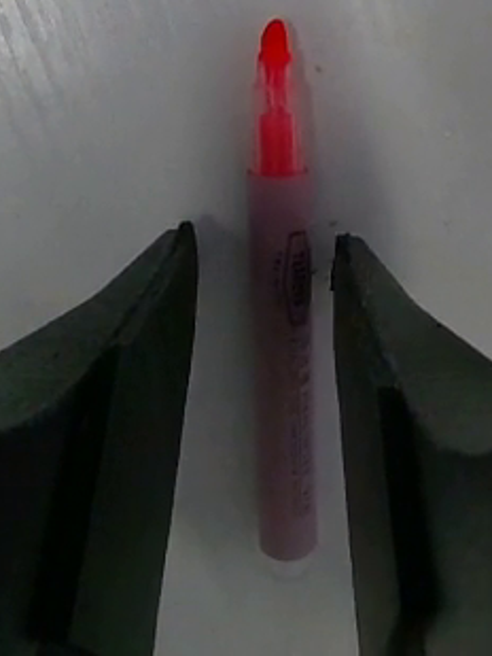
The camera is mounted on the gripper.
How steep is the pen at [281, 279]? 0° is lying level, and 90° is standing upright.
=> 0 degrees
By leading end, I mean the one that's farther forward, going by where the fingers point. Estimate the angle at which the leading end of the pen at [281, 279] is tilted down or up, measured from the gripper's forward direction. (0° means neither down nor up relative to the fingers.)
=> 51 degrees up
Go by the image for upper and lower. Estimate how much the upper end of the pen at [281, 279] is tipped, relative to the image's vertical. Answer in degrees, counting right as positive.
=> -1
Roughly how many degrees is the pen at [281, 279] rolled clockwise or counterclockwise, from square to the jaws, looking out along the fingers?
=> 1 degree counterclockwise
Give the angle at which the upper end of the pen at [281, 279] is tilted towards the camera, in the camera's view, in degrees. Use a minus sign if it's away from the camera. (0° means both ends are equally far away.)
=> 23
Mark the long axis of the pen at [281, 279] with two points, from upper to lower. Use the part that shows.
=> [278, 20] and [285, 561]
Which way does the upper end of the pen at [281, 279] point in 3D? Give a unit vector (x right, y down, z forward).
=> (-0.03, -0.92, -0.40)
